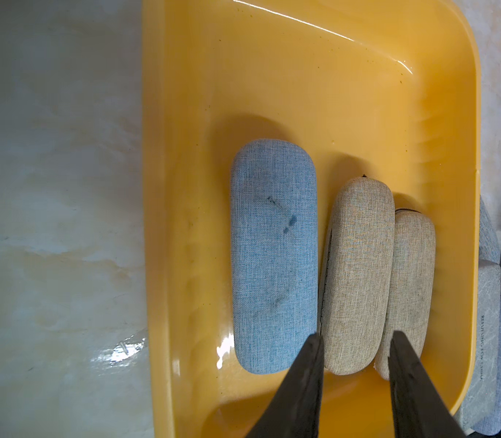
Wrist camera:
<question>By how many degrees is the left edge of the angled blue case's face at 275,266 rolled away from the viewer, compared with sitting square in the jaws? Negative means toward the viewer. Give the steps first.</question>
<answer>Normal (right, down, forward): x=-0.02, y=0.07, z=-1.00
Line between the fingertips: x=0.92, y=0.00, z=-0.38
Result: -21</answer>
